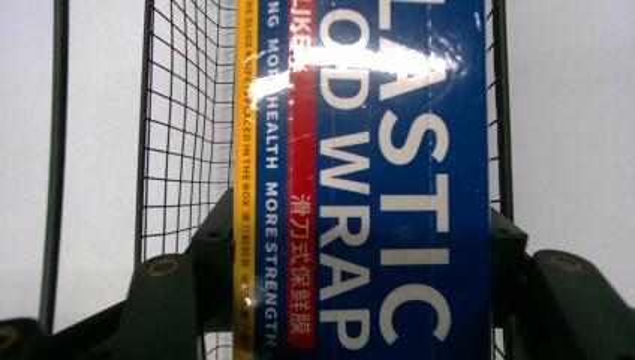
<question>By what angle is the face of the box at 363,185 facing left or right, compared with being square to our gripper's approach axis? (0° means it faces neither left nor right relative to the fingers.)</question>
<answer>0 degrees.</answer>
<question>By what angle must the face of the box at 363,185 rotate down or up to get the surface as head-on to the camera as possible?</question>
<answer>Turn it up by 1 degree.</answer>
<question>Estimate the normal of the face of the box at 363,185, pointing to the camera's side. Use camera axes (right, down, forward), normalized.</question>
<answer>[0.01, 0.00, -1.00]</answer>
